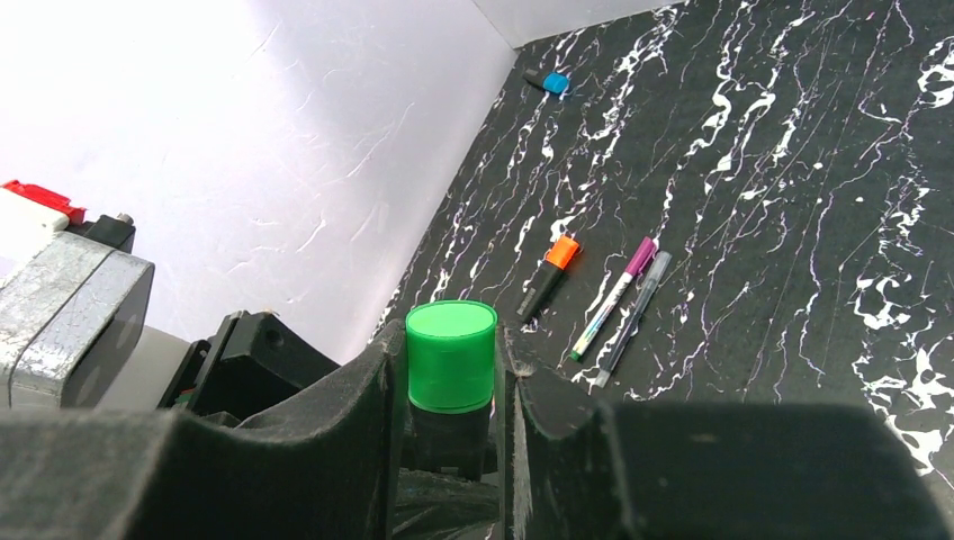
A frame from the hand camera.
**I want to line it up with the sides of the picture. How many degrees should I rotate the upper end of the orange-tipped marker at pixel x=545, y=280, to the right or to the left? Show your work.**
Ends: upper x=570, y=238; lower x=520, y=321
Result: turn it 31 degrees to the left

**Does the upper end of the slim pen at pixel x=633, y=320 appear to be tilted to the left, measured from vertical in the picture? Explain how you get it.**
Ends: upper x=666, y=252; lower x=599, y=386
Result: nope

